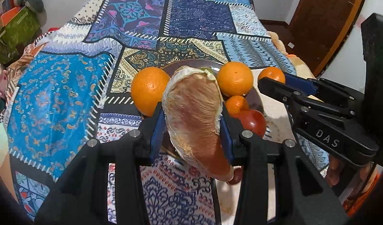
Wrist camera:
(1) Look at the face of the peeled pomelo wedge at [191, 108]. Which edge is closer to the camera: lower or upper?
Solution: Upper
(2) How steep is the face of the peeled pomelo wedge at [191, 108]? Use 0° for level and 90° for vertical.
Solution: 59°
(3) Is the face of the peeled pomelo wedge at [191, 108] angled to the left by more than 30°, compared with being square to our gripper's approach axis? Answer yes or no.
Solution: No
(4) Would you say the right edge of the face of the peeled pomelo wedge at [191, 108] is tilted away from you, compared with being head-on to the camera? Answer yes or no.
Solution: No
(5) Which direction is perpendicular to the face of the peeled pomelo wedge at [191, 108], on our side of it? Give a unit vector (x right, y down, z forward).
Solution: x=-0.29, y=0.49, z=-0.82
